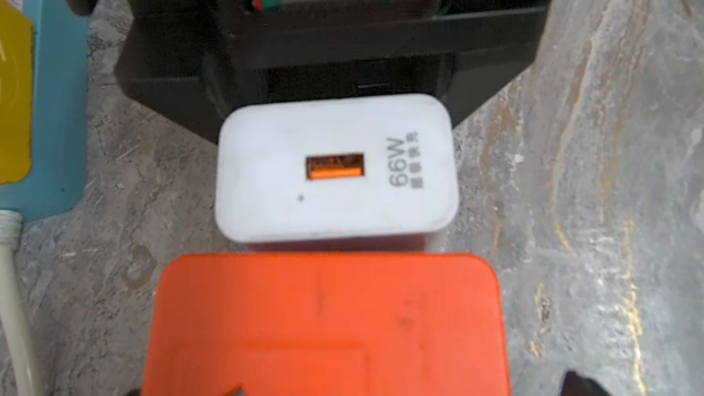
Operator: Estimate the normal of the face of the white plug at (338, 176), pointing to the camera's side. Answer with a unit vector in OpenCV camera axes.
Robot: [-0.05, -0.27, -0.96]
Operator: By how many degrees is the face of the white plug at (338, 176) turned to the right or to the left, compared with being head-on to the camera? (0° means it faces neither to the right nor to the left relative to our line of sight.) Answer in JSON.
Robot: {"direction": "left", "degrees": 5}
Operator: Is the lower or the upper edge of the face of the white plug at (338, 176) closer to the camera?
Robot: The lower edge.
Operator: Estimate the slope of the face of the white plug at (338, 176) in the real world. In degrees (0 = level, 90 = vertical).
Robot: 2 deg.
